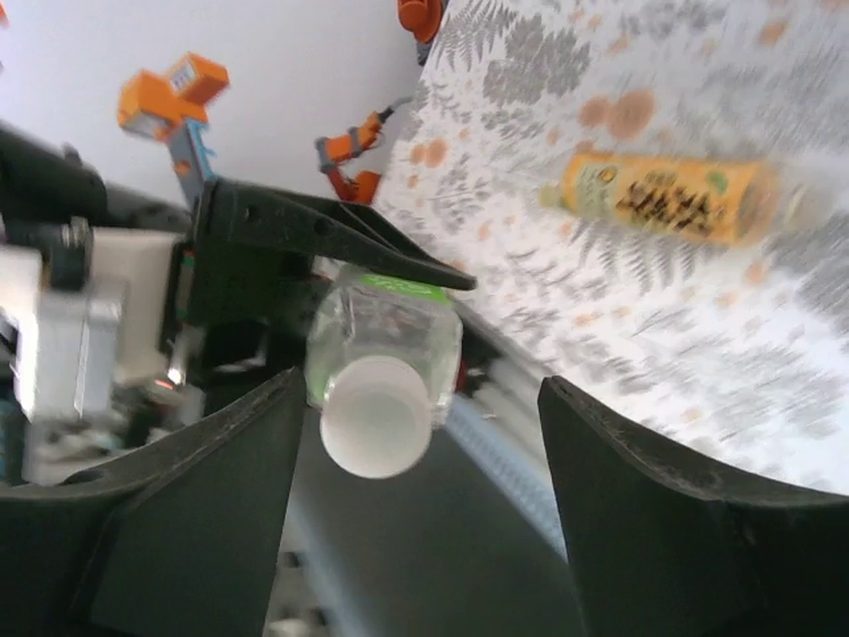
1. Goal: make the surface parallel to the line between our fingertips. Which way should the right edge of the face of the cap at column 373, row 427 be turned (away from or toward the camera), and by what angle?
Turn it 2° toward the camera.
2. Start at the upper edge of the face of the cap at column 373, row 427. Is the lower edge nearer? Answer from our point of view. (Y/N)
N
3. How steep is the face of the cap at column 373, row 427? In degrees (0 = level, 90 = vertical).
54°.
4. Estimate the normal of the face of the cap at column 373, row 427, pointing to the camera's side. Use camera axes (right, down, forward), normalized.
[0.03, 0.19, -0.98]
